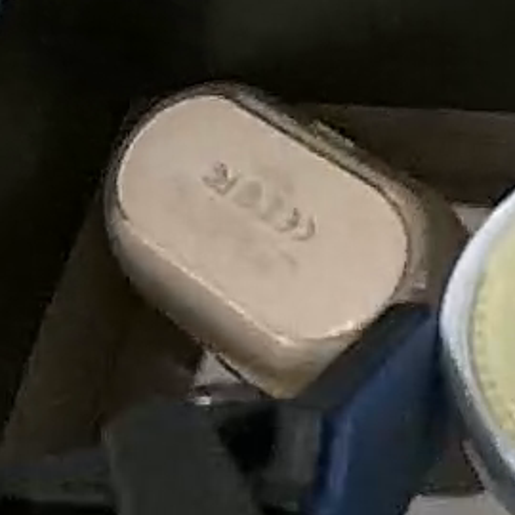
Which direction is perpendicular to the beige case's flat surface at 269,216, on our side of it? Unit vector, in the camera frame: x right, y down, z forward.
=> x=-0.46, y=-0.36, z=-0.81
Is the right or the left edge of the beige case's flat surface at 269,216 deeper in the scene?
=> Left
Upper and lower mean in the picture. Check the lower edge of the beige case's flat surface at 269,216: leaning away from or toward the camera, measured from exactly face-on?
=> Toward
